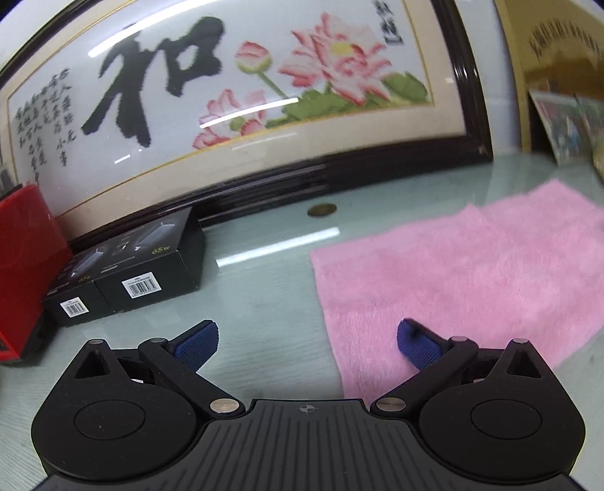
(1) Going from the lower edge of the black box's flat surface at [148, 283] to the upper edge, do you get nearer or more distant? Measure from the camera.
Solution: nearer
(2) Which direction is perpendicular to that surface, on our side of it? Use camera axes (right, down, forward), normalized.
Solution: [0.20, 0.46, -0.87]
